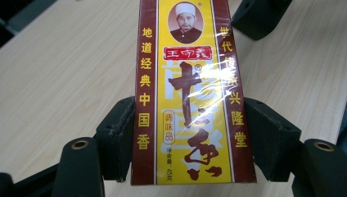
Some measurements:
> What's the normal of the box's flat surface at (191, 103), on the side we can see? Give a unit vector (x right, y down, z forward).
x=-0.01, y=-0.33, z=-0.94
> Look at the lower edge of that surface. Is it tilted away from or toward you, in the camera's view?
toward
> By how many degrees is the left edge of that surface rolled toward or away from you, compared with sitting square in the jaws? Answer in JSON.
{"direction": "none", "degrees": 0}
